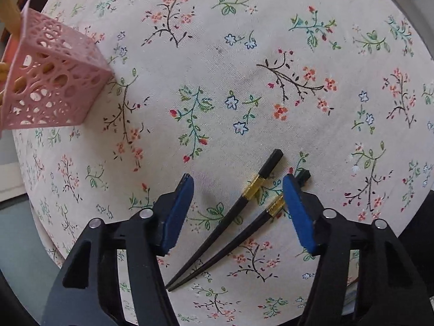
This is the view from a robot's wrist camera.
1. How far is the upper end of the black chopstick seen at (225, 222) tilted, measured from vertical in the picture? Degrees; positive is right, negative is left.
40
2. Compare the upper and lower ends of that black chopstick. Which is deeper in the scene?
Lower
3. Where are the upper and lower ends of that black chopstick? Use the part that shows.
(280, 149) and (165, 288)
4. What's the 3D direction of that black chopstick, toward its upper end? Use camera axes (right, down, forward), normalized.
(0.54, -0.79, -0.29)
